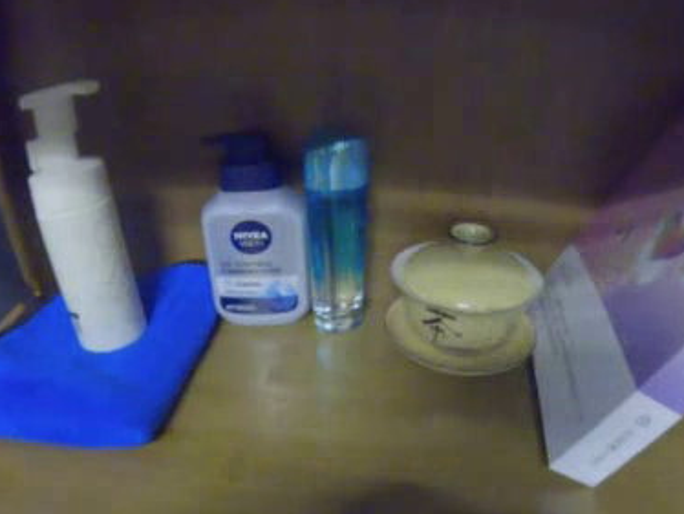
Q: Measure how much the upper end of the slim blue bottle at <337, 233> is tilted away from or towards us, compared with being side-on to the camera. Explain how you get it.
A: Ends: upper <337, 136>; lower <338, 332>
Axis, lower to upper (right, down, forward): (-0.01, -0.84, -0.54)
Result: 32 degrees towards us
